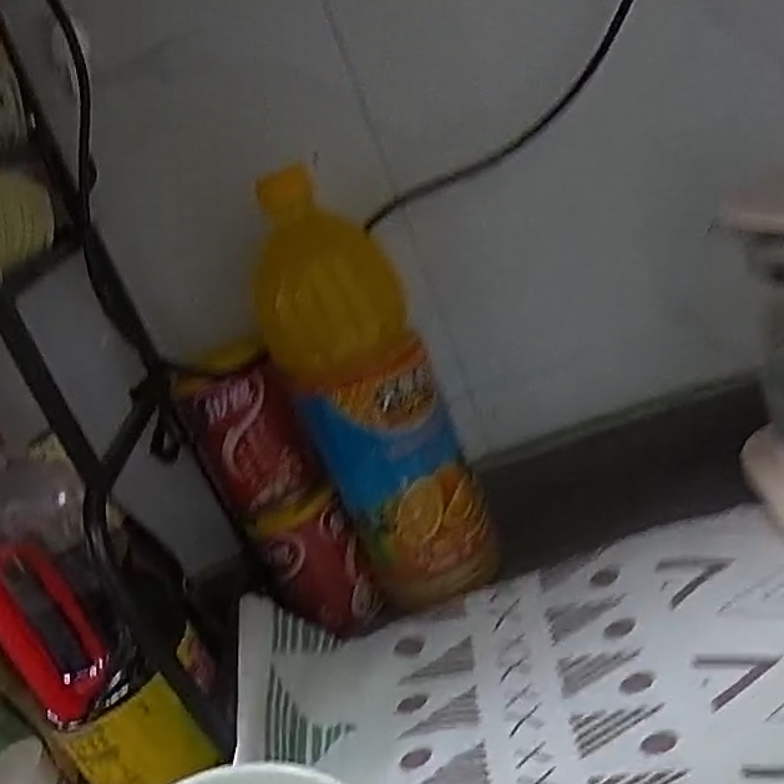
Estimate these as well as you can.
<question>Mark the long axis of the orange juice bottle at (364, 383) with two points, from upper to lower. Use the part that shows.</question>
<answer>(279, 170) and (454, 597)</answer>
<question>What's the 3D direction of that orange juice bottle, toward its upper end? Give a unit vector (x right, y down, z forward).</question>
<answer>x=-0.37, y=-0.90, z=-0.24</answer>
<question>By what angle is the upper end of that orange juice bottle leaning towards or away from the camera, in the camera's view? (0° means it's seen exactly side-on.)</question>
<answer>13 degrees towards</answer>
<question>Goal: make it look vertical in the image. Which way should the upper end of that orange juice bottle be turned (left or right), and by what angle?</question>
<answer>turn it 22 degrees right</answer>
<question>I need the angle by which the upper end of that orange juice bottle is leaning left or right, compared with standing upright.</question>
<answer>1 degree right</answer>
